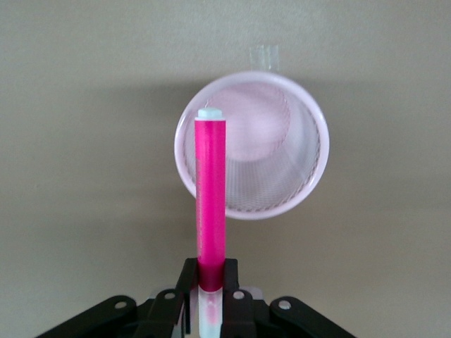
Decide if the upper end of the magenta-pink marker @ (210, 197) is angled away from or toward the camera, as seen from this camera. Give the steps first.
Ends: upper (211, 108); lower (210, 291)
Axis, lower to upper (right, down, forward): x=0.02, y=-0.97, z=-0.23
Result: toward the camera
